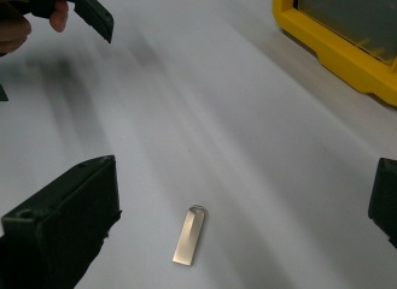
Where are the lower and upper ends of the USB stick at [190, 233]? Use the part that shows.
[181, 264] and [198, 205]
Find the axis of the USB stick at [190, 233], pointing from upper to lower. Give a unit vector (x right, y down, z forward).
x=-0.28, y=0.82, z=-0.49
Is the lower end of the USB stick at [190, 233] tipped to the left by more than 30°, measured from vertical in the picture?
No
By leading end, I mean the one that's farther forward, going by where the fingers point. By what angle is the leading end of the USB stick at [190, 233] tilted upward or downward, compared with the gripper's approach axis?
Upward by 40°
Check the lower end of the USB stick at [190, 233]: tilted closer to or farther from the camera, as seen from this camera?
Closer to the camera
